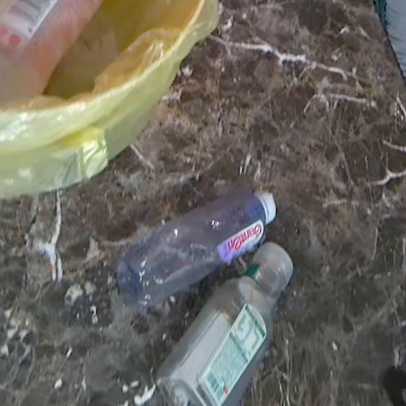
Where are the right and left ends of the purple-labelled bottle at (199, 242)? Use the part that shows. (272, 198) and (119, 290)
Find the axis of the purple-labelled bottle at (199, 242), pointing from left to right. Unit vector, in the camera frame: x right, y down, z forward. [0.78, -0.36, 0.51]
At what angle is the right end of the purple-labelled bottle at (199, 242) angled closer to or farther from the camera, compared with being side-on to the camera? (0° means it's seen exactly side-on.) 29° farther from the camera
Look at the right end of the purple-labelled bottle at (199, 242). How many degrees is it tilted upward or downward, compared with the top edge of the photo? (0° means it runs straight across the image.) 31° upward
